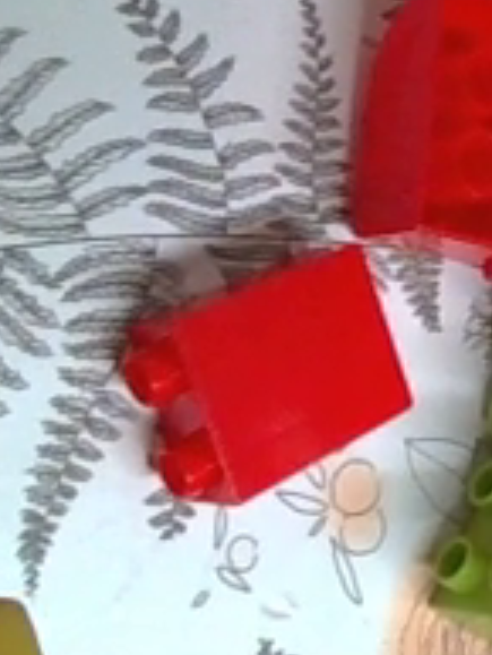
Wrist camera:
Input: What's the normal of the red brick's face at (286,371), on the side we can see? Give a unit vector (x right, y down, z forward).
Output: [0.50, -0.03, -0.86]
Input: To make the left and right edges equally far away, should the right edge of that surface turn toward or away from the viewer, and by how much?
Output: turn it 32° toward the viewer
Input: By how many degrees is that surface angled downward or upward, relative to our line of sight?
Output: 0°
